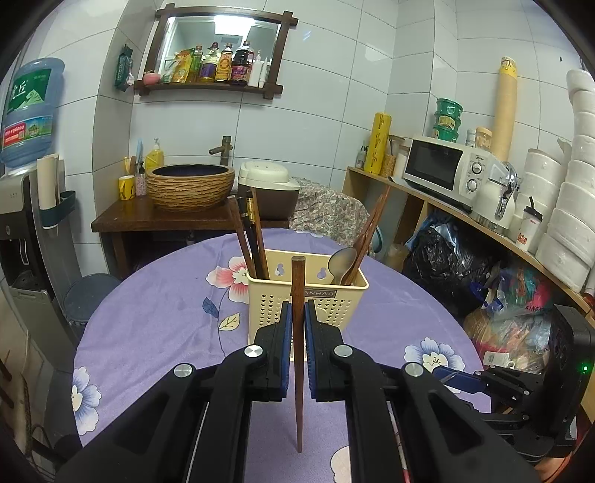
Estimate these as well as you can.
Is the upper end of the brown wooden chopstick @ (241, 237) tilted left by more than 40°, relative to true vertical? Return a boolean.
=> false
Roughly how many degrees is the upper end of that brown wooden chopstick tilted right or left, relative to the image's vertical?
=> left by 16°
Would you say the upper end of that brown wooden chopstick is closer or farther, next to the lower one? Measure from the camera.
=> closer
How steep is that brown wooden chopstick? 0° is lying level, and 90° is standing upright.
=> 72°
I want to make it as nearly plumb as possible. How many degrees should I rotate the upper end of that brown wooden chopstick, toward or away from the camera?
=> turn it away from the camera by 1°
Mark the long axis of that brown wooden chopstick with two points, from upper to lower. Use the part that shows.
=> (230, 195) and (254, 278)
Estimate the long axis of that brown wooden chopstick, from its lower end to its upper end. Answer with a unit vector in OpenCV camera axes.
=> x=-0.14, y=-0.85, z=-0.50
